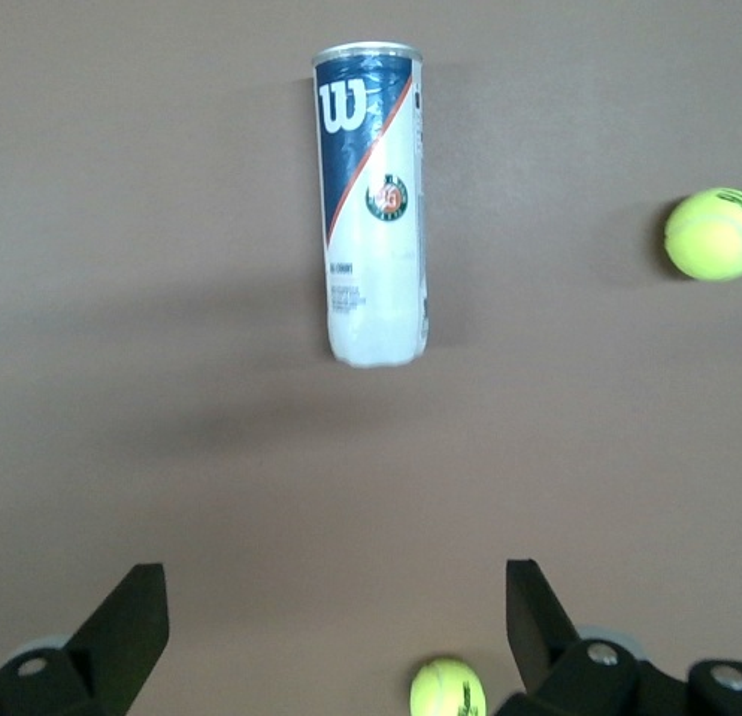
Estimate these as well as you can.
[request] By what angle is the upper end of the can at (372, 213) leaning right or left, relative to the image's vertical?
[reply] 2° left
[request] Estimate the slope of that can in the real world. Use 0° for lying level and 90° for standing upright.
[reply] 3°
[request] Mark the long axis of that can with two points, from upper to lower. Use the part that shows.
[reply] (365, 42) and (379, 365)
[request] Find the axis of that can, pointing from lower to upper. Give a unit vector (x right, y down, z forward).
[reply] x=-0.04, y=-0.96, z=-0.28
